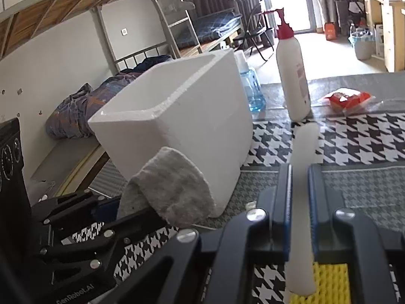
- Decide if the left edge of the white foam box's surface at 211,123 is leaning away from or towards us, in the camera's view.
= towards
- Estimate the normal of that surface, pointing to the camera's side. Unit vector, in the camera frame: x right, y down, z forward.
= [0.80, 0.04, -0.60]
